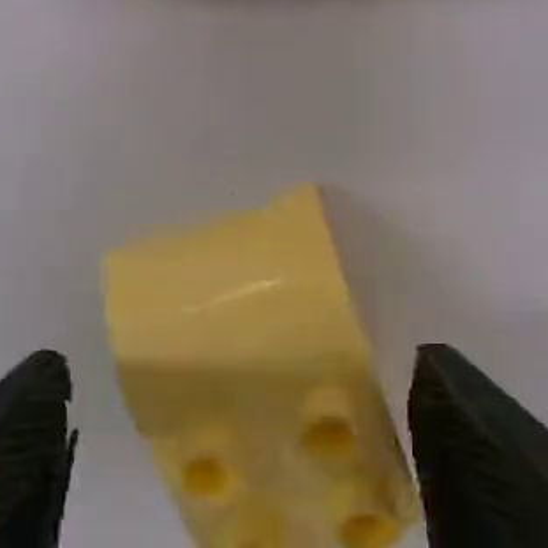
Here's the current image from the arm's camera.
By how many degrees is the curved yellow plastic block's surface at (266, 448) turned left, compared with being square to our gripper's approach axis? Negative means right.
1
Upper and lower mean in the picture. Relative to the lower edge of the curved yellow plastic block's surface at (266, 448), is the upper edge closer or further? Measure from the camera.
closer
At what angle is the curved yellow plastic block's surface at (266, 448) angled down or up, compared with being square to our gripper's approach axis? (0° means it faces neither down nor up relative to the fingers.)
12° up
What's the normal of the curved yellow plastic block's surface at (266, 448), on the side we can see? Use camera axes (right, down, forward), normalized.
[0.03, 0.43, -0.90]
